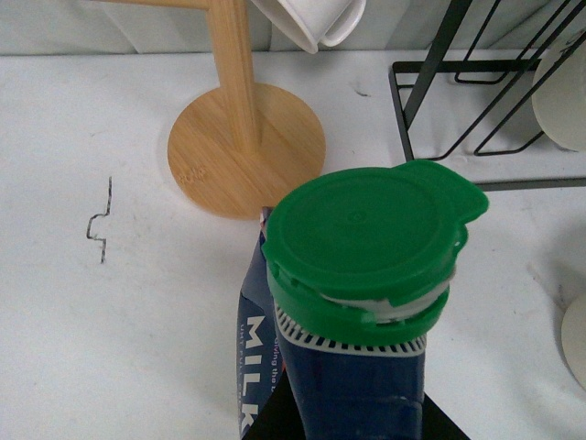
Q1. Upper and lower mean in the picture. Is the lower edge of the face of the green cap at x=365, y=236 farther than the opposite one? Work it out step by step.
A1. Normal (right, down, forward): (-0.15, -0.68, -0.72)
Result: No

